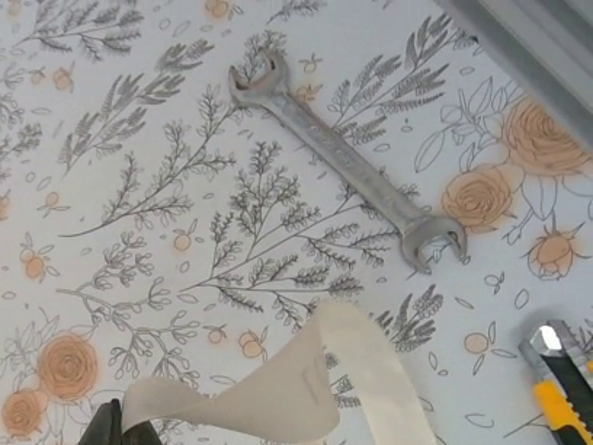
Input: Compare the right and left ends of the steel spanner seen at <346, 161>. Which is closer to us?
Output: Right
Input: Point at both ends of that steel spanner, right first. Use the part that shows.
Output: <456, 266> and <237, 59>
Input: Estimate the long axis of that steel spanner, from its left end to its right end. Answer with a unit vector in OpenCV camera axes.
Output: [0.66, 0.69, -0.29]
